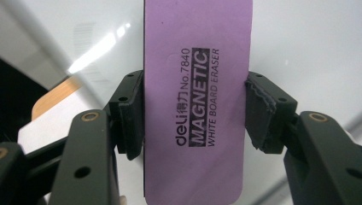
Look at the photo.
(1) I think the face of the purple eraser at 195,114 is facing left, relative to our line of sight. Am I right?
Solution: no
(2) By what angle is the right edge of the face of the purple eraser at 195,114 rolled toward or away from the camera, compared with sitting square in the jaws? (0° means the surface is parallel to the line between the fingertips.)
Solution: away by 7 degrees
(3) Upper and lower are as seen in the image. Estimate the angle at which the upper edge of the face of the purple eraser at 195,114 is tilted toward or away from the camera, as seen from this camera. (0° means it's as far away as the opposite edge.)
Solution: toward by 9 degrees
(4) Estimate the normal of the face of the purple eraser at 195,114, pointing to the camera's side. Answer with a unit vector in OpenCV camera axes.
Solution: [0.12, 0.10, -0.99]
